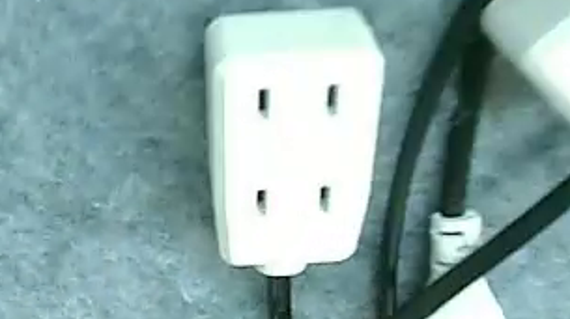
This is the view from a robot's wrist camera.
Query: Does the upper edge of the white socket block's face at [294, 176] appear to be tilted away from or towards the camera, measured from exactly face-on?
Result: Towards.
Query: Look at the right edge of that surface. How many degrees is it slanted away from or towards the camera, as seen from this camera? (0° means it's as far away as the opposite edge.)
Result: Away by 11 degrees.
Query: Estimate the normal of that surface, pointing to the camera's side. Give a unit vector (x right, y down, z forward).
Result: x=0.16, y=0.49, z=-0.86
